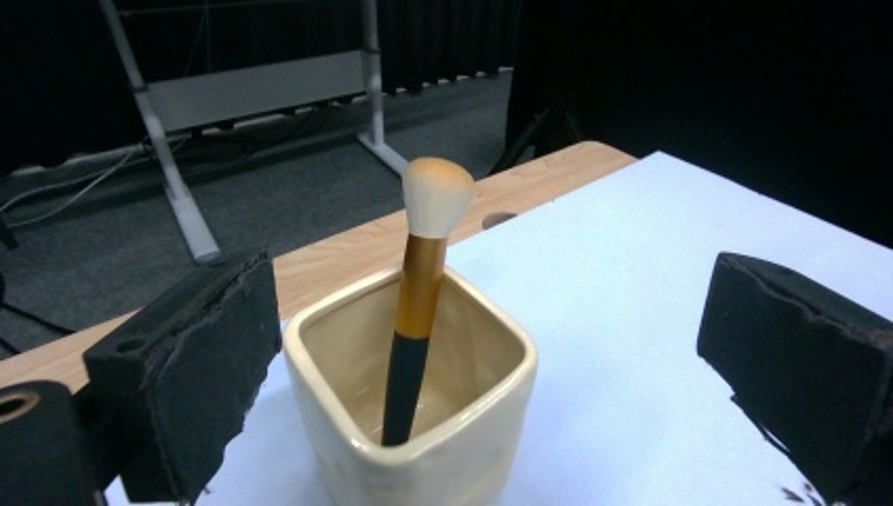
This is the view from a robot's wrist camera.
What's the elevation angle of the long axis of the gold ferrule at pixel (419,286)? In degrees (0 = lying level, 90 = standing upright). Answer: 66°
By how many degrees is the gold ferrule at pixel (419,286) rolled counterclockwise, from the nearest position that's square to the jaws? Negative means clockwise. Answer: -9
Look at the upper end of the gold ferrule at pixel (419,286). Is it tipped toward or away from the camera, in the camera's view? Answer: toward
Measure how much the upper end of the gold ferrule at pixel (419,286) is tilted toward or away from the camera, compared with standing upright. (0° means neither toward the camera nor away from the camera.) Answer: away by 22°
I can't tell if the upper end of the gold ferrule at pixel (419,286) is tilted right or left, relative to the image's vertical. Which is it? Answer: right
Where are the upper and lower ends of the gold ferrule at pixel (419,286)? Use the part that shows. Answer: (427,236) and (411,338)
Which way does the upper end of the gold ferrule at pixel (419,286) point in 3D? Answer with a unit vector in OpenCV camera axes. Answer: x=0.16, y=-0.95, z=-0.28
